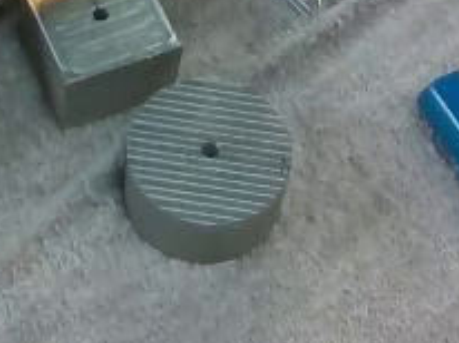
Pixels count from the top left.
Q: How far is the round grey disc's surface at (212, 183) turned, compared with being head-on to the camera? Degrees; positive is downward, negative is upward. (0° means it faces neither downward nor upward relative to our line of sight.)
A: -27
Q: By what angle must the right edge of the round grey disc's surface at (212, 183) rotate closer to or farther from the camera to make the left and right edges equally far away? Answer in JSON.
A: {"turn": "closer", "degrees": 5}
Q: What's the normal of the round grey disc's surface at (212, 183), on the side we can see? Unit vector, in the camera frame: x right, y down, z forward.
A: (0.08, -0.45, -0.89)
